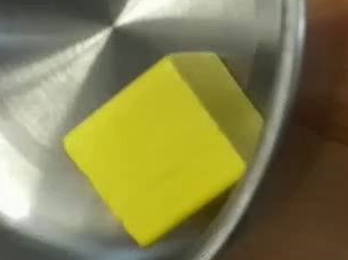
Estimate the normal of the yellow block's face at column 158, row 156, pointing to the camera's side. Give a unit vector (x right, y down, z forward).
[-0.44, -0.11, -0.89]
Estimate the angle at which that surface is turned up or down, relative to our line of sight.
up by 5 degrees
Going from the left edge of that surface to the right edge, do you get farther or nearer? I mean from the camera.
nearer
